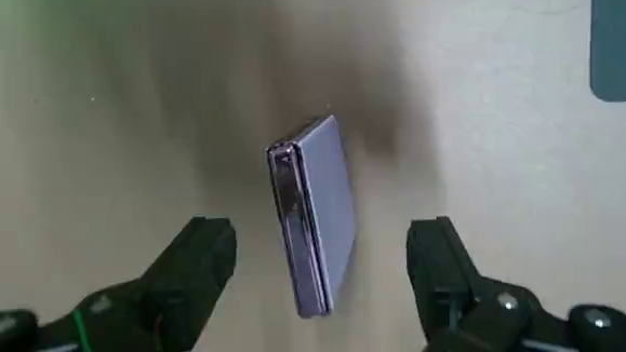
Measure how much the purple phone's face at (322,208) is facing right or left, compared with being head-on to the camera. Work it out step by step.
Normal (right, down, forward): [0.95, -0.13, -0.27]
Result: 75 degrees right
